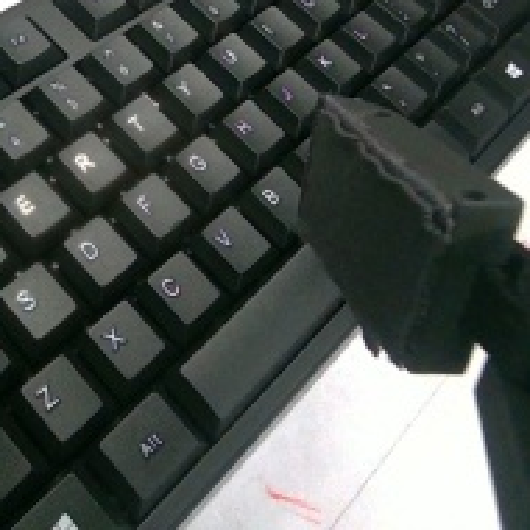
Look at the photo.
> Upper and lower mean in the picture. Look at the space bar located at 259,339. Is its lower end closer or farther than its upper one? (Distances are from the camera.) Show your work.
Ends: lower 187,412; upper 331,266
Axis, upper to lower (right, down, forward): (-0.61, 0.59, -0.53)
Result: Closer.
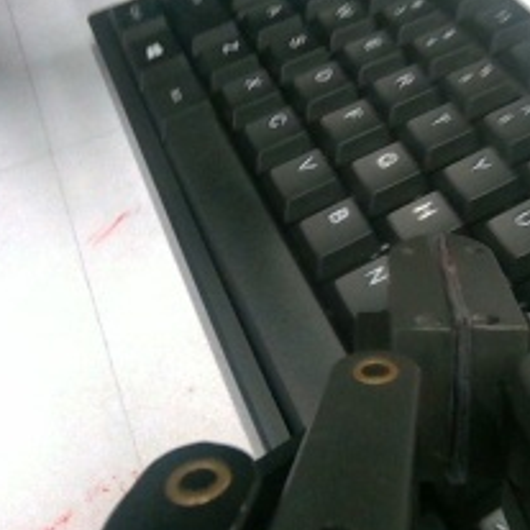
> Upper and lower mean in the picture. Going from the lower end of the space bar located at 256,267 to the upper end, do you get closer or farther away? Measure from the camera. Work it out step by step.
Ends: upper 182,114; lower 328,415
Axis, lower to upper (right, down, forward): (-0.36, -0.74, 0.56)
Result: Farther away.
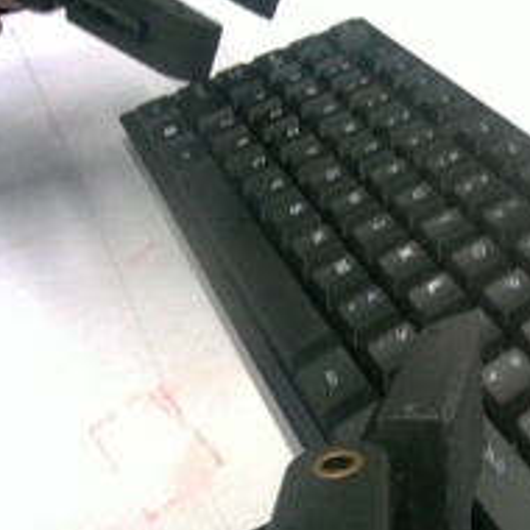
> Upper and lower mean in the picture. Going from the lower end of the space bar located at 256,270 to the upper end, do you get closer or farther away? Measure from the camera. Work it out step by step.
Ends: upper 190,171; lower 315,359
Axis, lower to upper (right, down, forward): (-0.32, -0.52, 0.79)
Result: Farther away.
